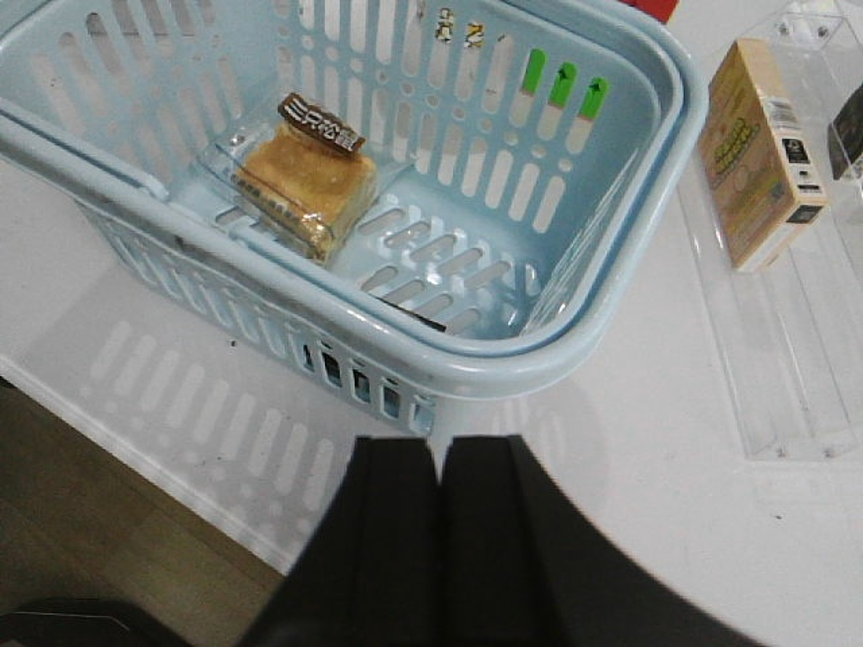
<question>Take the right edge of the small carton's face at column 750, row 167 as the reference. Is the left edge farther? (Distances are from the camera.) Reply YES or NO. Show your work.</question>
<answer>Normal (right, down, forward): [-0.99, -0.02, -0.12]
Result: YES</answer>
